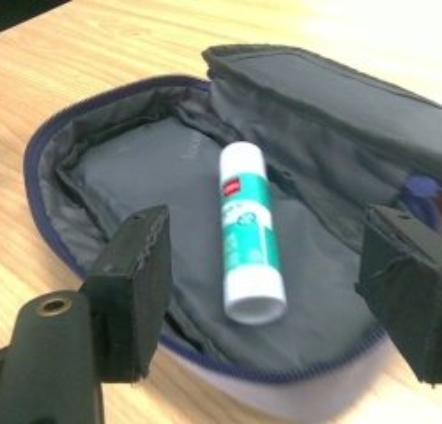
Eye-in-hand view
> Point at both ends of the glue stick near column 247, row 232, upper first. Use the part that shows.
column 237, row 142 and column 257, row 324
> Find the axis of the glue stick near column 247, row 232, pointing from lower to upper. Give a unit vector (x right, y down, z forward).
x=-0.04, y=-0.75, z=0.66
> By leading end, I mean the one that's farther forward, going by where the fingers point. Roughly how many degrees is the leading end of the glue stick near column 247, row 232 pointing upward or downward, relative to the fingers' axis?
upward by 31 degrees
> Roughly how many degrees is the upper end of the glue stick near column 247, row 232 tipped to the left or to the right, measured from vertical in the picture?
to the left by 6 degrees
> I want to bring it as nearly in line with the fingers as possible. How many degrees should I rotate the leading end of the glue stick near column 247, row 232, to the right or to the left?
turn it to the right by 4 degrees
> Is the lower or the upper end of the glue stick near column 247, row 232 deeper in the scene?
the upper end
